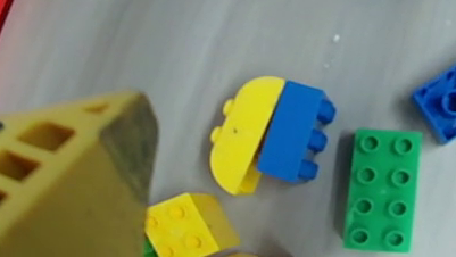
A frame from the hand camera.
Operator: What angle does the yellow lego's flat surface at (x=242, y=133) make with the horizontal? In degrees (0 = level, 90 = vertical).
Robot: 1°
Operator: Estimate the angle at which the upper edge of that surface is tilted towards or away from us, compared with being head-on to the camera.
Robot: 6° away
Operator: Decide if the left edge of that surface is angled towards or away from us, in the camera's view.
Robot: away
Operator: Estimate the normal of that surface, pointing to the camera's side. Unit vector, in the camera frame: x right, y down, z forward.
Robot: [-0.31, -0.11, -0.95]
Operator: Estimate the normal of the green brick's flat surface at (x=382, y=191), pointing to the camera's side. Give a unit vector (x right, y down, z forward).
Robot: [-0.32, -0.11, -0.94]
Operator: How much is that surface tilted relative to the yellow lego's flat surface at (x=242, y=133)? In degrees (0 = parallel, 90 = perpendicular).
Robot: 1°
